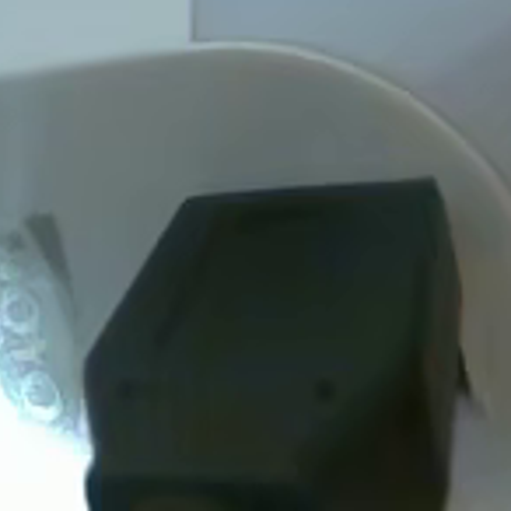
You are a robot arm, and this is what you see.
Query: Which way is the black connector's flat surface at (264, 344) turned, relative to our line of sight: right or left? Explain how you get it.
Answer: Normal (right, down, forward): x=-0.15, y=-0.90, z=-0.41
Result: left
